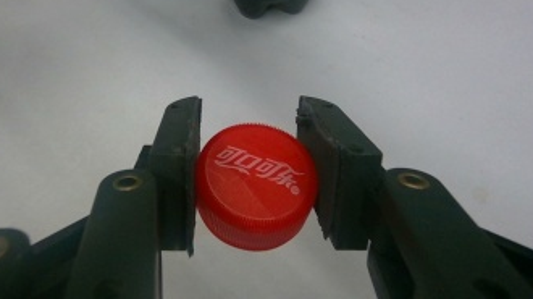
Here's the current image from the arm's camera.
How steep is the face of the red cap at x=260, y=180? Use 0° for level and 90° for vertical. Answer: 13 degrees.
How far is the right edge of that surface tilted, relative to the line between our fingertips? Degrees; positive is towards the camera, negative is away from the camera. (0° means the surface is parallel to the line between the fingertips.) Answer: -3
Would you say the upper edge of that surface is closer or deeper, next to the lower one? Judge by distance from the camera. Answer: Deeper.
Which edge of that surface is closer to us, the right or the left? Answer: Left.
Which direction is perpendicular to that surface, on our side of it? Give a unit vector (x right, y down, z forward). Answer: (0.18, -0.49, -0.85)
